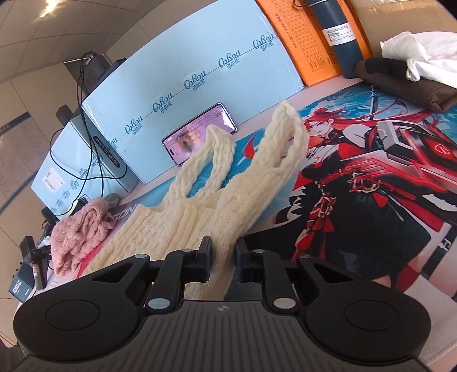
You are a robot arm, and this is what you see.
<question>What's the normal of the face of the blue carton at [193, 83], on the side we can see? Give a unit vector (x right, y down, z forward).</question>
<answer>x=0.09, y=0.49, z=-0.87</answer>
